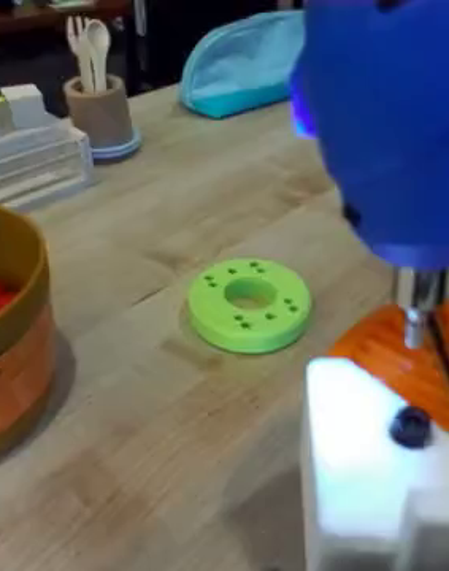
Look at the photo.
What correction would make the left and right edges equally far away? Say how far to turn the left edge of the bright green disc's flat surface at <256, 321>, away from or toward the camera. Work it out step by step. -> Normal (right, down, forward): [0.00, -0.77, -0.64]
Result: Turn it 3° away from the camera.
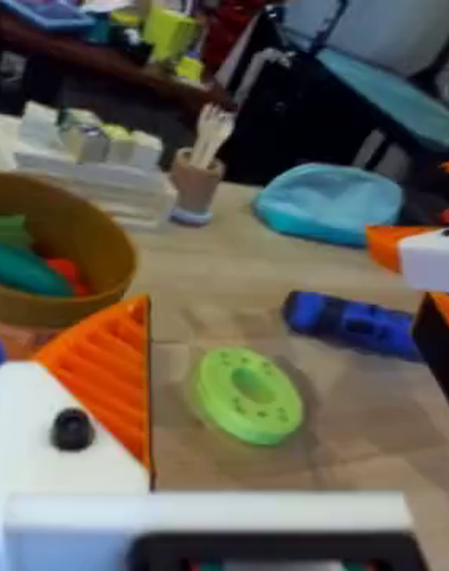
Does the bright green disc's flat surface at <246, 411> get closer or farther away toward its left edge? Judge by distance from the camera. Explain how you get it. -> Normal (right, down, forward): [0.43, -0.75, -0.49]
Result: Closer.
